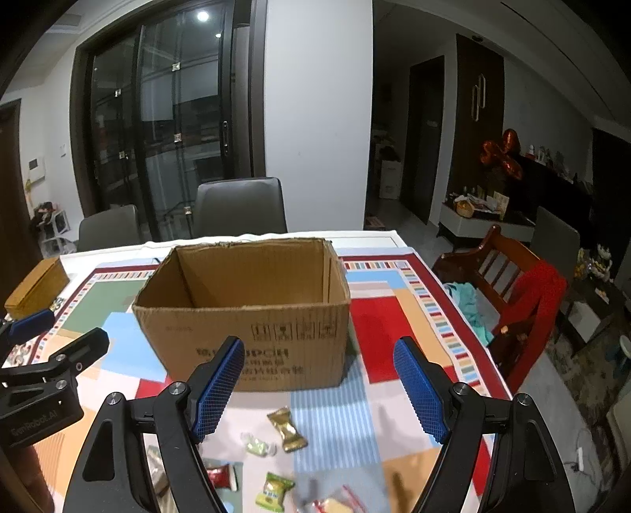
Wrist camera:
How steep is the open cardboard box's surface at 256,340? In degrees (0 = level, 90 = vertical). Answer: 89°
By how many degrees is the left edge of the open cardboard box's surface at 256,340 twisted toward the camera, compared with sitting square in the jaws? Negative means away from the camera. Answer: 6
